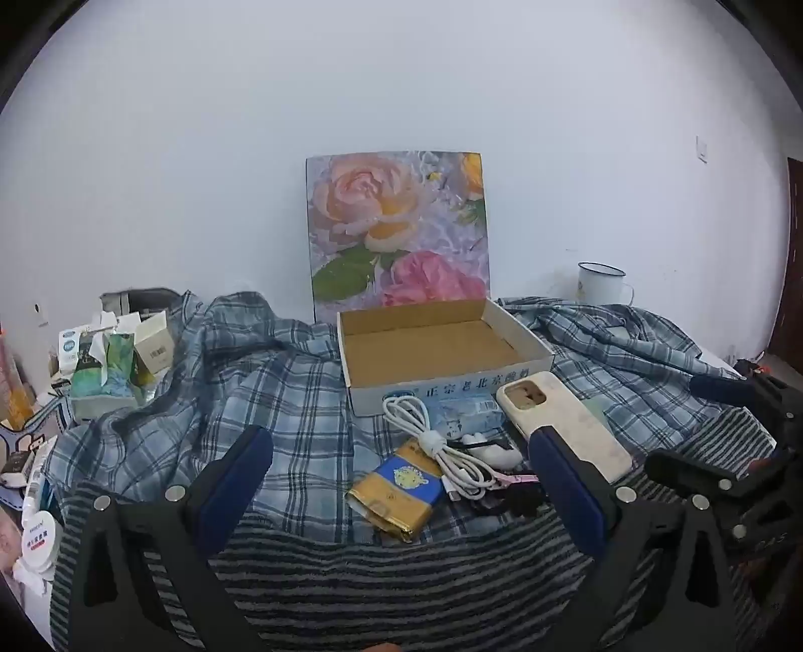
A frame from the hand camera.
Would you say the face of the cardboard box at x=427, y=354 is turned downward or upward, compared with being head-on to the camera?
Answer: up
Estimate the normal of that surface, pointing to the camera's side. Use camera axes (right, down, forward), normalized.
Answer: x=-0.01, y=-0.89, z=-0.45
